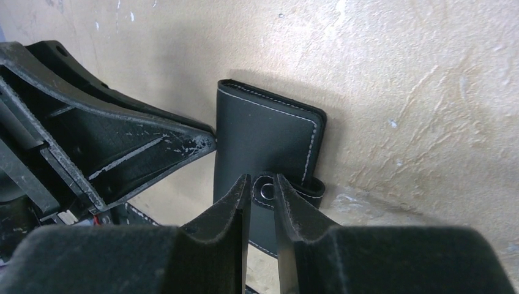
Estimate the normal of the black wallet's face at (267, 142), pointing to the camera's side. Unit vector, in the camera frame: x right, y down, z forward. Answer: x=-0.52, y=0.29, z=-0.81
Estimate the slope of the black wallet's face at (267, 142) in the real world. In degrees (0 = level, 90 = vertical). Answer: 8°
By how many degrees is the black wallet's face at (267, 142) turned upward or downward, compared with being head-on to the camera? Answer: down by 18°
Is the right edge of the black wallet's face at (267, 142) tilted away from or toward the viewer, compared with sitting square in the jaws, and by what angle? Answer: toward by 30°
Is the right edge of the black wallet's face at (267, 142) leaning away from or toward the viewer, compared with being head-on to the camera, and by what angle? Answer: toward by 31°
